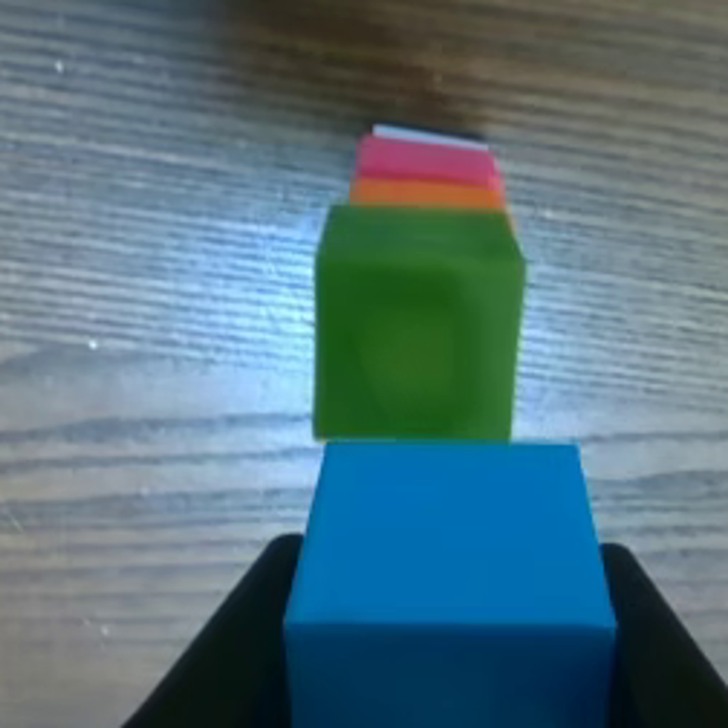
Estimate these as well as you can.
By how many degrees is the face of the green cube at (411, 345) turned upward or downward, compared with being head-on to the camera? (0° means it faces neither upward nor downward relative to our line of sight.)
Down by 20°
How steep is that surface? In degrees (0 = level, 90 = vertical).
2°
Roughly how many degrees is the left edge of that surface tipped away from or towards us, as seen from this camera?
Away by 1°
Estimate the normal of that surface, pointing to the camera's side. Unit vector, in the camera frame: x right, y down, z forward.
[-0.06, 0.36, -0.93]
